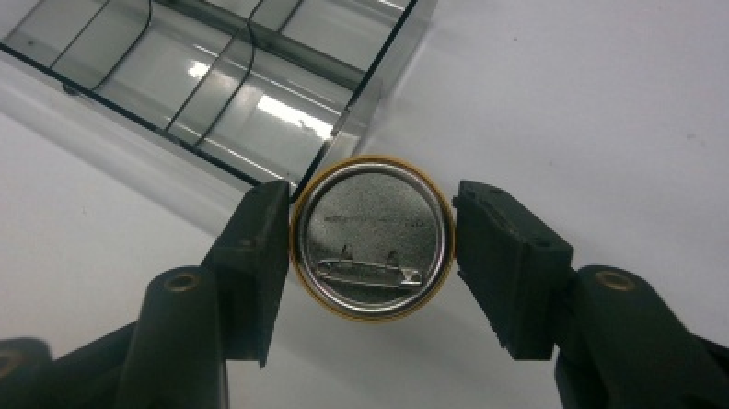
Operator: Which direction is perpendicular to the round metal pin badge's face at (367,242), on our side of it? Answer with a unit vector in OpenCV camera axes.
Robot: x=-0.04, y=-0.12, z=-0.99
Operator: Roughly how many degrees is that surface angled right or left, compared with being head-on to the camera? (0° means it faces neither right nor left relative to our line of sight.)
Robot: left by 2°
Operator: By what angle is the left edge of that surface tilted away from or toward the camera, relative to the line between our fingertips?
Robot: away by 6°
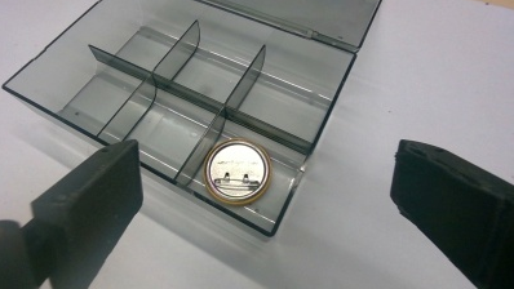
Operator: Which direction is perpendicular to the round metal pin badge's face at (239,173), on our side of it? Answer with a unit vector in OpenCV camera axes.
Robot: x=0.04, y=-0.44, z=-0.90
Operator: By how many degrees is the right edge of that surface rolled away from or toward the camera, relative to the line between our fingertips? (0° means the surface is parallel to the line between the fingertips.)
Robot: toward by 1°
